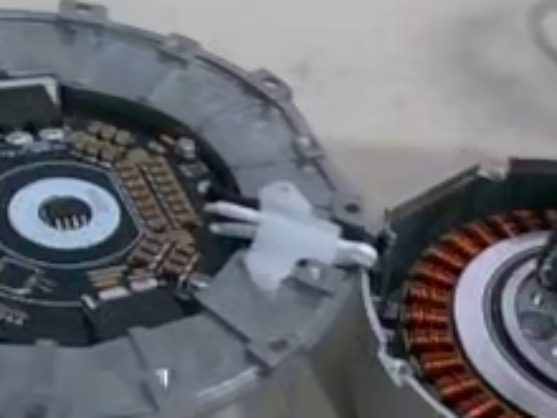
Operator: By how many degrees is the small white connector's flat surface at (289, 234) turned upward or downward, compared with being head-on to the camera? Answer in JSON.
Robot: {"direction": "up", "degrees": 41}
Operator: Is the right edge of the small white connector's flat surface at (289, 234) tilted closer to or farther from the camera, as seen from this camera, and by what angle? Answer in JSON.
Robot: {"direction": "farther", "degrees": 2}
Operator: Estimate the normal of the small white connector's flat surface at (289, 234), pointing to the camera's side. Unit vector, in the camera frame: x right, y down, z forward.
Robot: [0.03, -0.68, -0.74]
